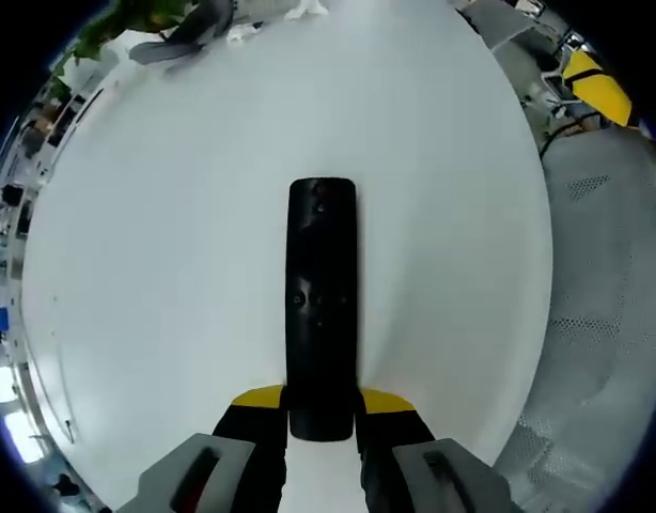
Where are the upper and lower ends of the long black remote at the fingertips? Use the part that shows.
(320, 177) and (324, 441)

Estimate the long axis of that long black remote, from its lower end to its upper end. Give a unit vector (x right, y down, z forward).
[-0.01, -0.99, 0.16]

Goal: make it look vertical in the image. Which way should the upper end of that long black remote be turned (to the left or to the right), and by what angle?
turn it to the right by 1°

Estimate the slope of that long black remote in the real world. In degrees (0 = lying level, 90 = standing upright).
1°

